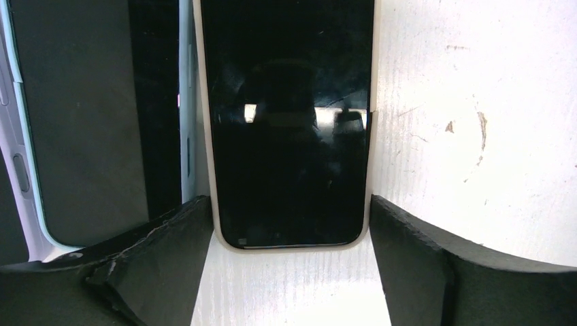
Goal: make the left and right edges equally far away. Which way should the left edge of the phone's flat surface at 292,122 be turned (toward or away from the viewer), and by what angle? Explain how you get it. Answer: Normal (right, down, forward): x=0.01, y=0.28, z=-0.96
Result: Turn it 1° away from the viewer.
